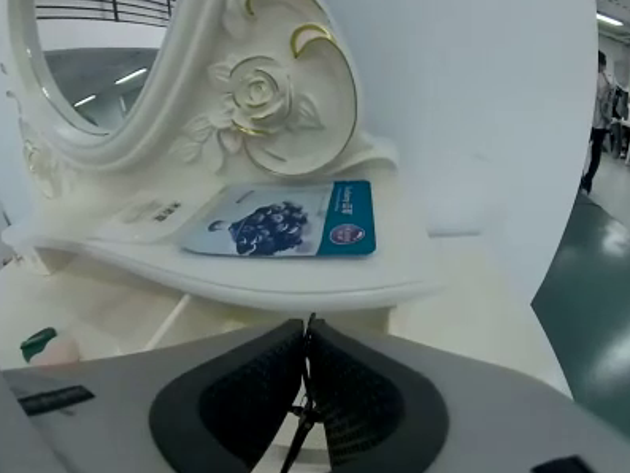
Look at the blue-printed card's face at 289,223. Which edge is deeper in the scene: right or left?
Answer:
left
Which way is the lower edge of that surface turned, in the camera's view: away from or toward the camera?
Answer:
toward
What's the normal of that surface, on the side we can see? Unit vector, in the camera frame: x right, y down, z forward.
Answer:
x=-0.12, y=-0.79, z=-0.60
